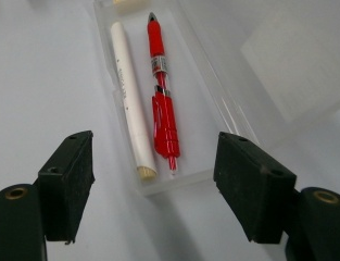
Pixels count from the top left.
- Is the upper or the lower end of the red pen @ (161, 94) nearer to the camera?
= Lower
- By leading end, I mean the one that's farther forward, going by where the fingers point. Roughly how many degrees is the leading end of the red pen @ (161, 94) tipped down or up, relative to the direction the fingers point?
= Up by 47 degrees
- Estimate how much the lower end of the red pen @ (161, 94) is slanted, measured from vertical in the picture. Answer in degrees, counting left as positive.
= -6
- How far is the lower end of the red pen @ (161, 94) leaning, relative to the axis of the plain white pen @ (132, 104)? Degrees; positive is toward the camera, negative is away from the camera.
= 0
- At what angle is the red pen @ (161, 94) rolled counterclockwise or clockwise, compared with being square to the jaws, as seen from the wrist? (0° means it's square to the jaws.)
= Counterclockwise by 3 degrees
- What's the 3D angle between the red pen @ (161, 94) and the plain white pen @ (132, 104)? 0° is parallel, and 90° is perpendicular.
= 8 degrees
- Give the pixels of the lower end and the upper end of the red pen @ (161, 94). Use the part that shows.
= (169, 170) and (153, 13)
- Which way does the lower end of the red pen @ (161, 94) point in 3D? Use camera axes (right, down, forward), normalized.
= [0.10, 0.91, -0.41]
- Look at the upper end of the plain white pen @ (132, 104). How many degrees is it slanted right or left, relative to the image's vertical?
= Left by 12 degrees
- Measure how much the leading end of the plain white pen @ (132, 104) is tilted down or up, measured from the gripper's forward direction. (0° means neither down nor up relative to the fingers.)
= Up by 45 degrees
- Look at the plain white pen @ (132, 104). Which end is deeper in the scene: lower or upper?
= Upper
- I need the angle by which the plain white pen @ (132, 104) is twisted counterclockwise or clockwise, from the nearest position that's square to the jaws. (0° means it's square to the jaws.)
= Counterclockwise by 14 degrees
